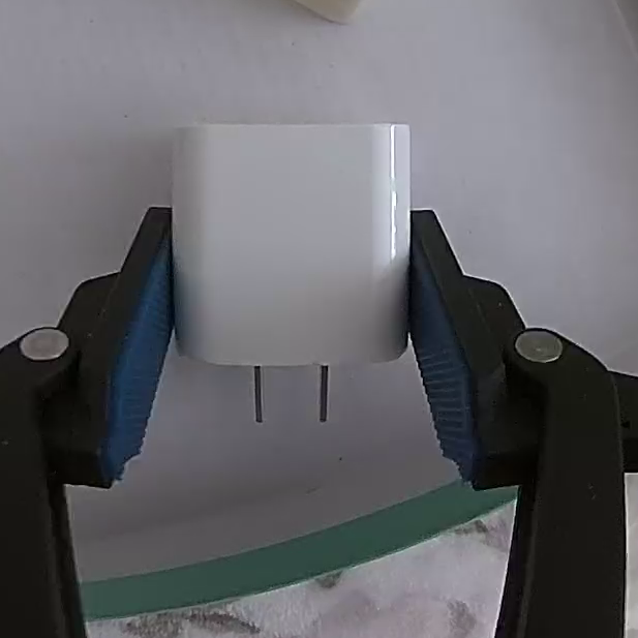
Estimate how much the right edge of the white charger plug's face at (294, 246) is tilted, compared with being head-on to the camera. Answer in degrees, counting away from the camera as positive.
0
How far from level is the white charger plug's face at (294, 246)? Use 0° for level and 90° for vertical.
1°
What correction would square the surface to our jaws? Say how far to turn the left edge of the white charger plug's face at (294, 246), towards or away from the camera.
Turn it towards the camera by 1°
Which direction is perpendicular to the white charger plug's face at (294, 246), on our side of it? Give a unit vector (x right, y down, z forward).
x=0.04, y=0.23, z=-0.97
